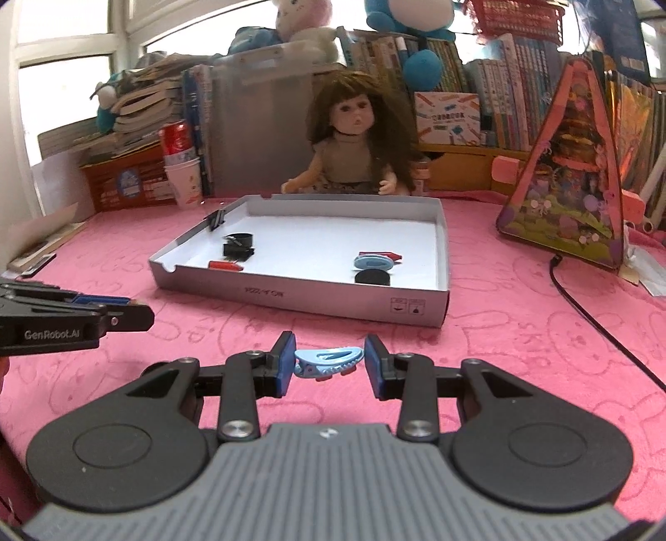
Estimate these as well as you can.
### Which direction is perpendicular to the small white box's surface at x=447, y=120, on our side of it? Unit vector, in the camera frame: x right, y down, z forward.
(-0.22, 0.45, -0.86)

